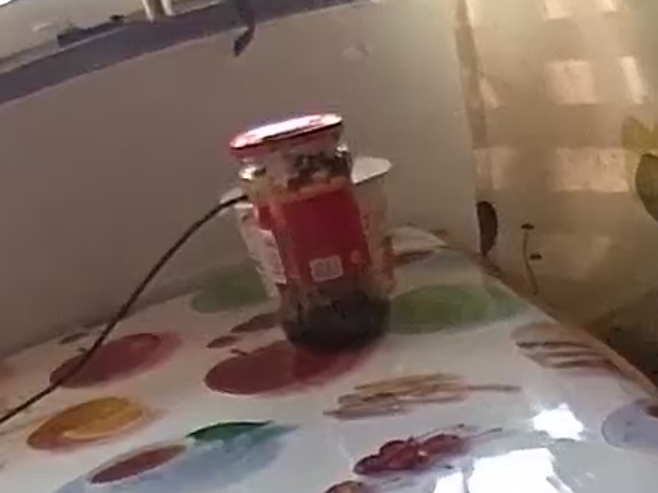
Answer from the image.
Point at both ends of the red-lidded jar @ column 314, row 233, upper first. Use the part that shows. column 280, row 120 and column 346, row 347
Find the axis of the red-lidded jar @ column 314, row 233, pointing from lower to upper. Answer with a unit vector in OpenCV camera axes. (-0.25, -0.94, -0.24)
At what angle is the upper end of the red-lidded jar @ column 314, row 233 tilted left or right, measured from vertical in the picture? Left by 16°.
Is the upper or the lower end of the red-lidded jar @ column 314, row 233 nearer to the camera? The upper end.
